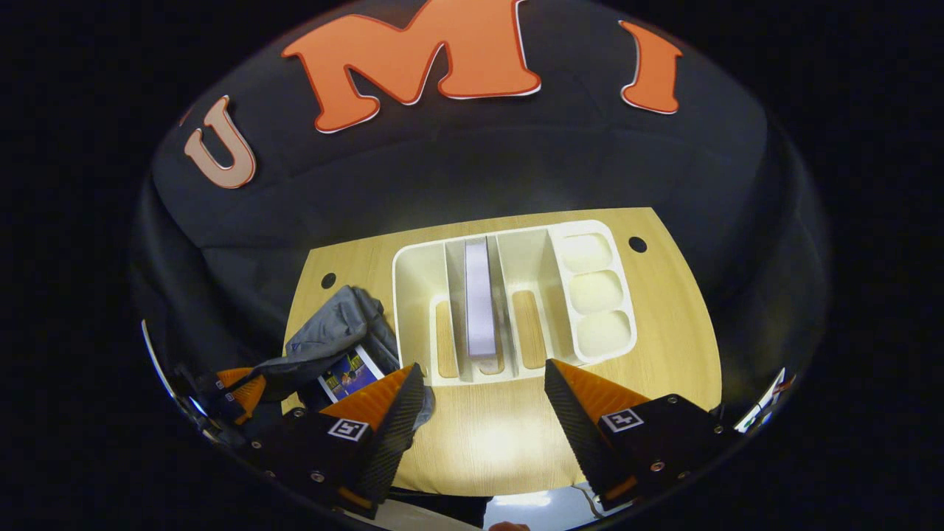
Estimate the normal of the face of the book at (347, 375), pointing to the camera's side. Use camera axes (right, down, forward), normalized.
(-0.07, -0.47, -0.88)
